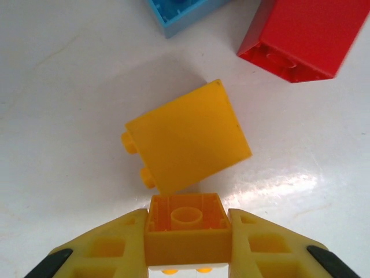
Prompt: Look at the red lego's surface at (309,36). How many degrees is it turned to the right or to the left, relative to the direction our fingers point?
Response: To the right by 2 degrees.

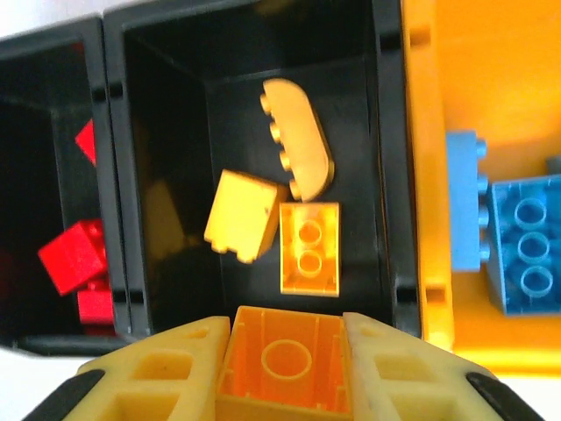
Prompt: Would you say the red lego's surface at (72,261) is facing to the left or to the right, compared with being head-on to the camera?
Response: To the left.

